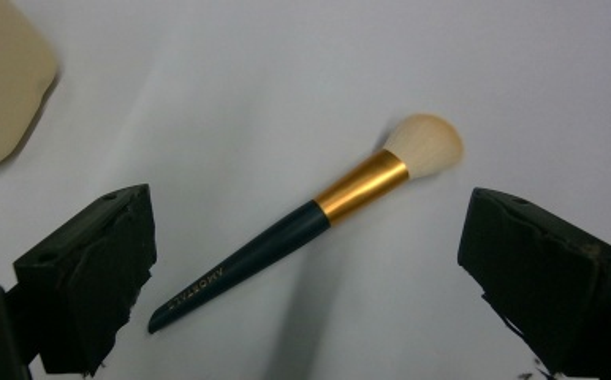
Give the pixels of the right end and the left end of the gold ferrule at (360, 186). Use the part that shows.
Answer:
(400, 158) and (323, 213)
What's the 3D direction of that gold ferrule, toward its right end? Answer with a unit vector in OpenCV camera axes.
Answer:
(0.81, -0.57, 0.14)
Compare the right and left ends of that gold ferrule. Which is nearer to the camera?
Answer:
Left
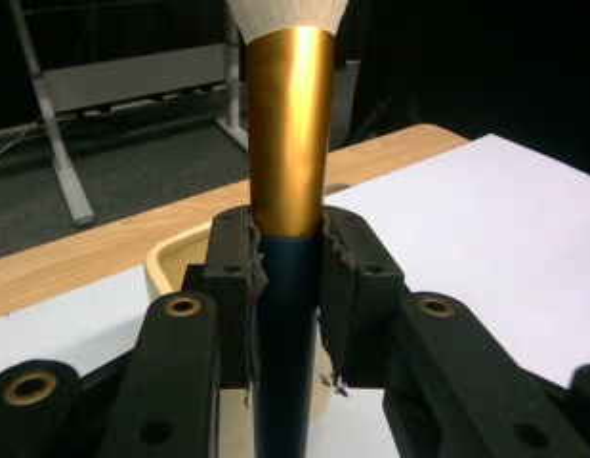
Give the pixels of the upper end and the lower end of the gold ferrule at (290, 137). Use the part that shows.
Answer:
(292, 27) and (288, 237)
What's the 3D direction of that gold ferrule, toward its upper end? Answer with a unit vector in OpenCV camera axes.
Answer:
(0.03, -0.96, -0.28)
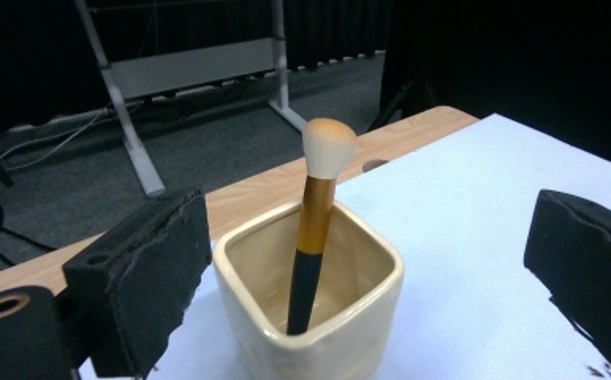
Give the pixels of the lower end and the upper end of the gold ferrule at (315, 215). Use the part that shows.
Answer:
(309, 254) and (321, 177)
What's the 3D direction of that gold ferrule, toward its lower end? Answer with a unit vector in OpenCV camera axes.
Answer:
(-0.14, 0.95, 0.29)
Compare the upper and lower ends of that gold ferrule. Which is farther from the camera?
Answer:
Lower
